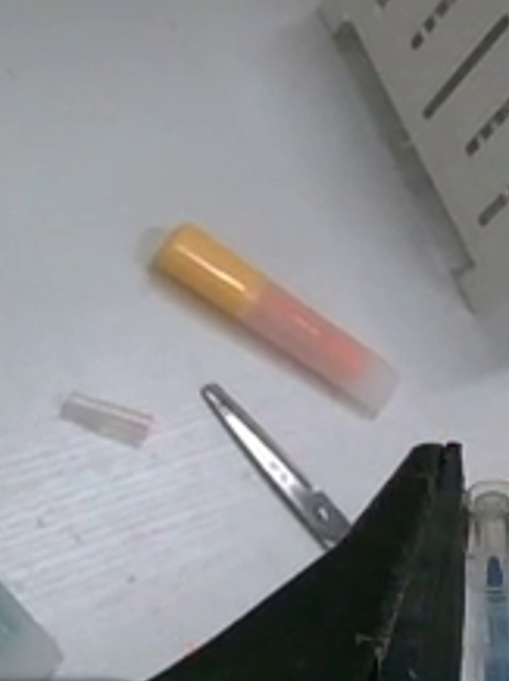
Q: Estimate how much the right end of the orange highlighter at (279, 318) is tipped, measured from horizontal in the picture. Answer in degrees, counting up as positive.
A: -35
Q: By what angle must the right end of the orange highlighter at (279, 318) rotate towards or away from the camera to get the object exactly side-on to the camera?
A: Turn it towards the camera by 9 degrees.
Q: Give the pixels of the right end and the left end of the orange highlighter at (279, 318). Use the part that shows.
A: (389, 396) and (166, 238)
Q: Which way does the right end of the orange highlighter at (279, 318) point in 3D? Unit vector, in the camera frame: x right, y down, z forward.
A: (0.81, 0.57, 0.14)
